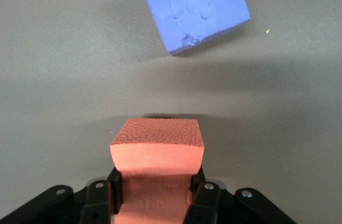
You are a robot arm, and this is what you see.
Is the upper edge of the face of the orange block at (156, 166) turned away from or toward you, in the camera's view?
Toward me.
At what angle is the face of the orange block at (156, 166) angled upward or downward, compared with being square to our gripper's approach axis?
Downward by 8 degrees.
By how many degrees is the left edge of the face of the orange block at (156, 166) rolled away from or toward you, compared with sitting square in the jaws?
0 degrees.
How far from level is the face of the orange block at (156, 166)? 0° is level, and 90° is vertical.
4 degrees.
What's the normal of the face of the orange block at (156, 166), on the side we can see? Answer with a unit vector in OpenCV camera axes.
x=0.00, y=0.29, z=-0.96
